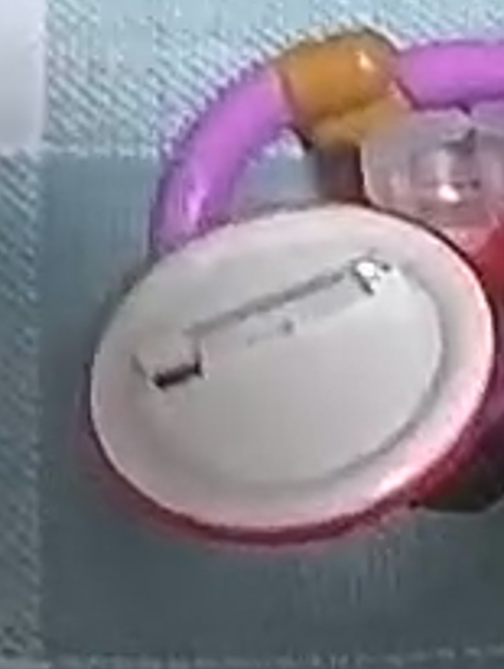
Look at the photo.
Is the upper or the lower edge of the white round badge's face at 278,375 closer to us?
lower
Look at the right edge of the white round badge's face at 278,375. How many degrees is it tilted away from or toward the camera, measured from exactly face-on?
6° toward
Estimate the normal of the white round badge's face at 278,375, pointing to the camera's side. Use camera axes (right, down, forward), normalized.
x=-0.12, y=-0.30, z=-0.95
